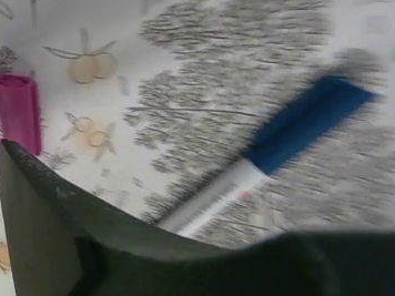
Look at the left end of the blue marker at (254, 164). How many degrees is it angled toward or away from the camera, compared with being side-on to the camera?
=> 10 deg away from the camera
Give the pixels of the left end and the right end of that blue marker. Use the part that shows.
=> (168, 236) and (353, 80)
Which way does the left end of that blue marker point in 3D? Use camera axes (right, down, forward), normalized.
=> [-0.68, 0.71, 0.20]
